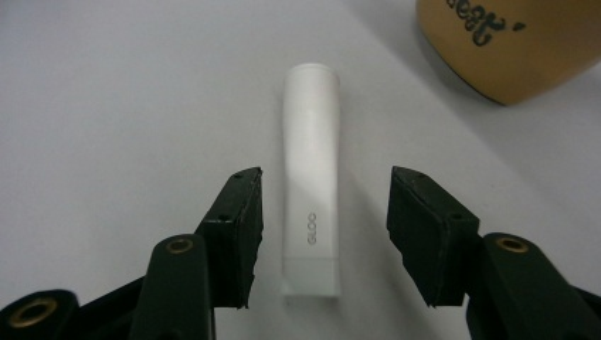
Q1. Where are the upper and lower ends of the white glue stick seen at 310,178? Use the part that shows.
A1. 311,64 and 309,294

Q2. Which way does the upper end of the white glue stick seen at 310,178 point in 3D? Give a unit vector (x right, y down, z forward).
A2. [0.01, -0.95, 0.30]

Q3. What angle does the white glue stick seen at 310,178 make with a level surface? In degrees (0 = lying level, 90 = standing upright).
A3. 4 degrees

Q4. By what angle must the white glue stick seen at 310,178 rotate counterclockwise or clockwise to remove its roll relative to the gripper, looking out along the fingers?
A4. turn it counterclockwise by 1 degree

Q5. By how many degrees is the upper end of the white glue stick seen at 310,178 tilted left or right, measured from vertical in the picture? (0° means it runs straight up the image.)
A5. 0 degrees

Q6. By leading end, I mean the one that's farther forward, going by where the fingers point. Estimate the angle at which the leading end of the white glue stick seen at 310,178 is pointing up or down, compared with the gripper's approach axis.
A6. up by 54 degrees

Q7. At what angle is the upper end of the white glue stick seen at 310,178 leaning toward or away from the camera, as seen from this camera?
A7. away from the camera by 18 degrees

